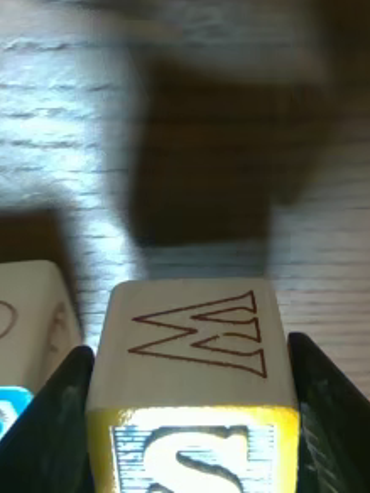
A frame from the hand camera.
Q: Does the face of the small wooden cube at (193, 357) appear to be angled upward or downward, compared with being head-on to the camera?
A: Upward.
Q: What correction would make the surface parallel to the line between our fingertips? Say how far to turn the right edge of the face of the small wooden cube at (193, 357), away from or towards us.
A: Turn it 3° away from us.
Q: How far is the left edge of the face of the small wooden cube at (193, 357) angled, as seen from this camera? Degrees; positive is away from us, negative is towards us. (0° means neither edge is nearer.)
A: 2
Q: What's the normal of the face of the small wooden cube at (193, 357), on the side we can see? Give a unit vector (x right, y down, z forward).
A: (-0.04, -0.81, -0.58)
